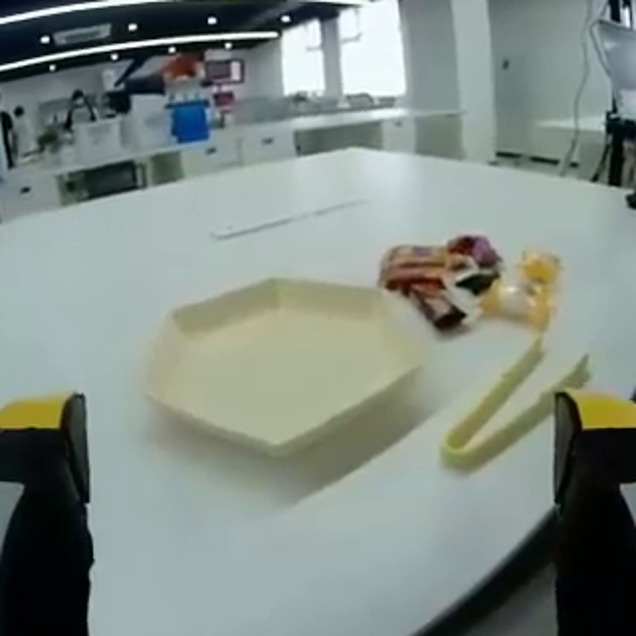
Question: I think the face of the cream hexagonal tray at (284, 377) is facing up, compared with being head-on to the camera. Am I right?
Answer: Yes

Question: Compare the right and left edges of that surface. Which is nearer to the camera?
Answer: Right

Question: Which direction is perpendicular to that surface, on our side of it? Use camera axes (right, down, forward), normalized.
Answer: x=-0.08, y=-0.85, z=-0.52

